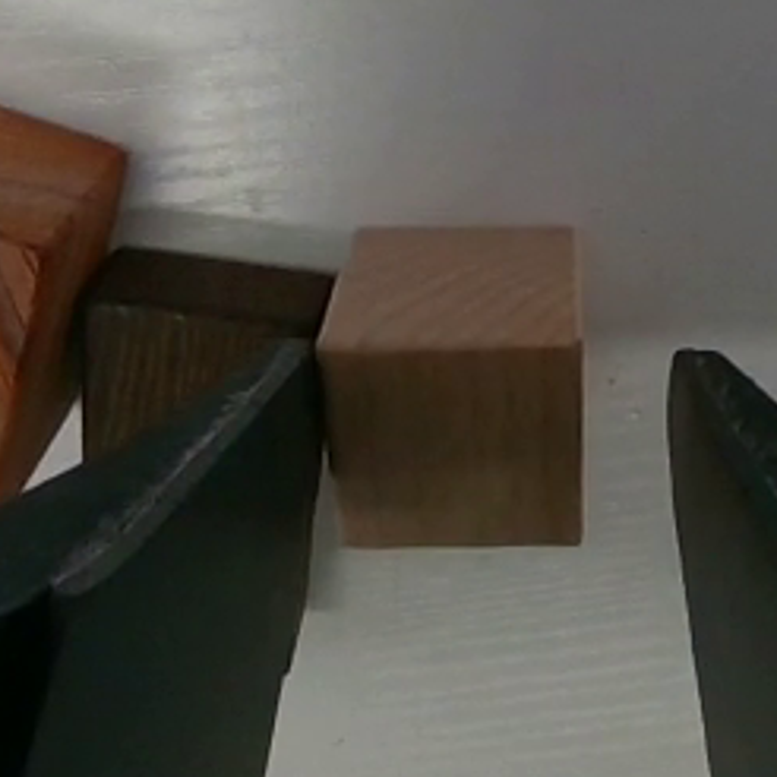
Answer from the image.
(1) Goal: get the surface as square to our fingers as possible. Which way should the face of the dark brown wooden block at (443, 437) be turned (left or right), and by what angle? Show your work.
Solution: Normal (right, down, forward): (-0.12, 0.53, -0.84)
Fingers: (0.08, -0.85, 0.53)
Result: 0 degrees.
